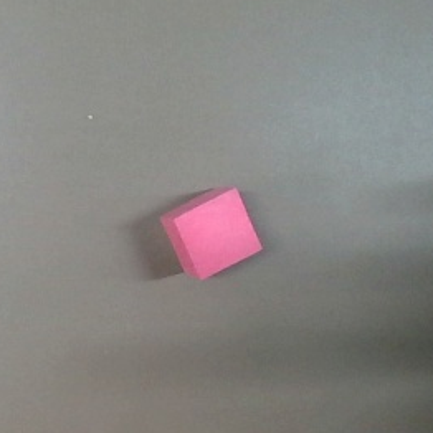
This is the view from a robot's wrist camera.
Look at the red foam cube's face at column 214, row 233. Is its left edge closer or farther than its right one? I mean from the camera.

Closer.

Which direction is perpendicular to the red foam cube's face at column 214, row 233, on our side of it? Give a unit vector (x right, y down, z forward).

[0.26, 0.05, -0.96]

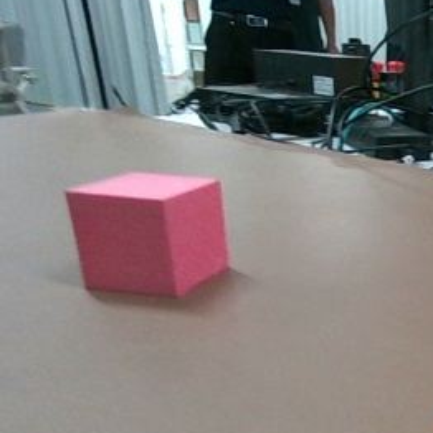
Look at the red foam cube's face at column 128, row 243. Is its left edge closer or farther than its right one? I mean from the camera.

Farther.

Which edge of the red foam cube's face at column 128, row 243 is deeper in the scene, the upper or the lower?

The lower edge.

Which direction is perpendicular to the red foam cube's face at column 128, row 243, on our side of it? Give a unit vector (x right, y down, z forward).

[-0.49, 0.28, -0.83]

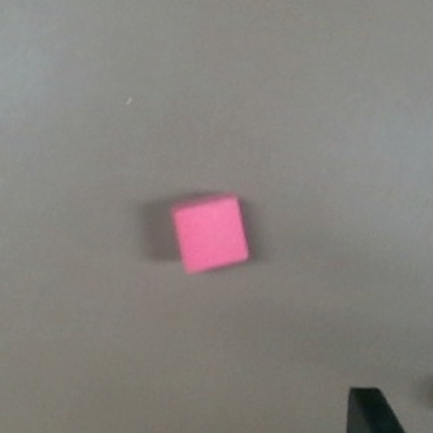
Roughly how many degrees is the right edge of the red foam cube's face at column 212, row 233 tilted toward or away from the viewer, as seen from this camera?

Away from the viewer by 6°.

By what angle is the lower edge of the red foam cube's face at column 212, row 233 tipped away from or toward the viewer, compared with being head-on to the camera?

Away from the viewer by 9°.

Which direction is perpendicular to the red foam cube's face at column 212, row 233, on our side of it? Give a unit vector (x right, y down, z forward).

[0.11, 0.12, -0.99]

